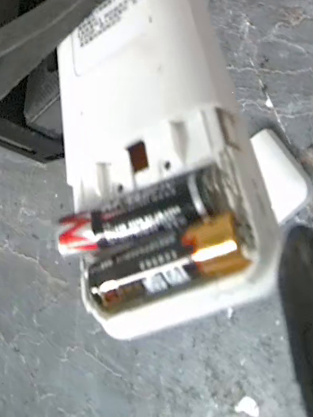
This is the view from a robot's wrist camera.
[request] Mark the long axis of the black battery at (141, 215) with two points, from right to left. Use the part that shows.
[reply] (224, 185) and (57, 245)
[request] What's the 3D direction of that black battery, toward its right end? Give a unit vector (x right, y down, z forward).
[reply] [0.88, -0.30, -0.36]
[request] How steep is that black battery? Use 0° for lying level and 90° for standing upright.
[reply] 12 degrees.
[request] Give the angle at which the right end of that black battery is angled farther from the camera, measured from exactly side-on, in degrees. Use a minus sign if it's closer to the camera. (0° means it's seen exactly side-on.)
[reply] -23
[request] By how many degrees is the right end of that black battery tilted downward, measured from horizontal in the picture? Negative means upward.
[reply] -20
